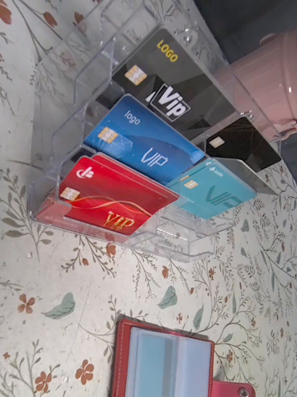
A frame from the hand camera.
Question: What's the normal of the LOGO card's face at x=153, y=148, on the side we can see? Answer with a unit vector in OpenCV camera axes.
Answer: (0.30, 0.72, -0.63)

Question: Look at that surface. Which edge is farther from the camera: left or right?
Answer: The right edge

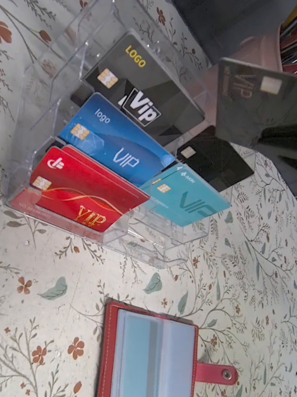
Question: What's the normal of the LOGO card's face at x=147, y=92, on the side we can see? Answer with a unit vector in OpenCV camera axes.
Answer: (0.14, 0.84, -0.52)

